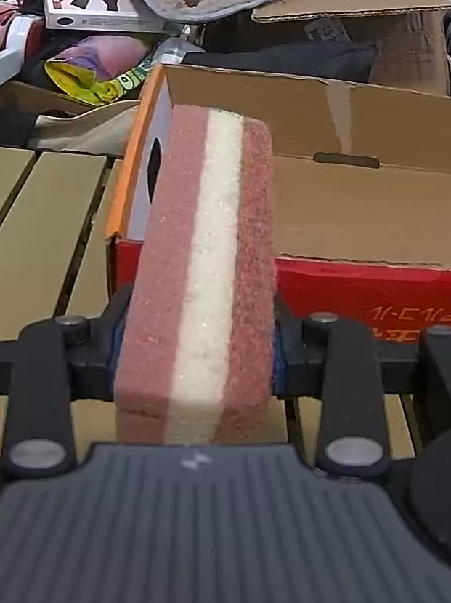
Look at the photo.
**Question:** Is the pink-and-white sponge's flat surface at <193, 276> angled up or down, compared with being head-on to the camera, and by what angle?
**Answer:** 42 degrees up

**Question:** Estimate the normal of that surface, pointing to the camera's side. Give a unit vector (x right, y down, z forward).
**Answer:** (0.10, -0.63, -0.77)

